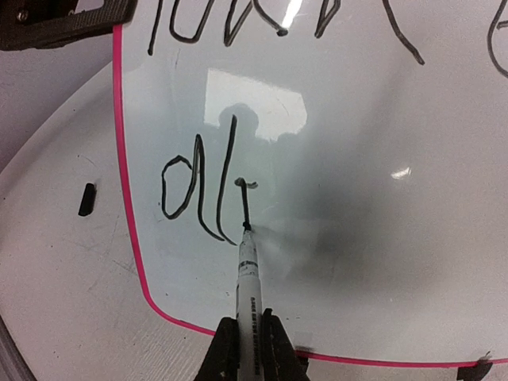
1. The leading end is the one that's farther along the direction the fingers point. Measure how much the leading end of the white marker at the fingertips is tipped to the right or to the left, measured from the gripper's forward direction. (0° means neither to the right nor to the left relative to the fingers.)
0 deg
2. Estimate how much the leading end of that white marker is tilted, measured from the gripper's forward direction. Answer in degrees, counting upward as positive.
1
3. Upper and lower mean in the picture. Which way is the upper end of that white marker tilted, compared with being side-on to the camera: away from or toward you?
away
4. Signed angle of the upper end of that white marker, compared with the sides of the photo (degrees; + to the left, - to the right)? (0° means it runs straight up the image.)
1
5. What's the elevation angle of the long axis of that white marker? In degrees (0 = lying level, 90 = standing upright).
32 deg
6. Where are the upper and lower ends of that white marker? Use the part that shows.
column 248, row 229 and column 249, row 380
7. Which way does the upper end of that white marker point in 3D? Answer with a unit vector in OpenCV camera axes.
(-0.03, -0.46, 0.89)
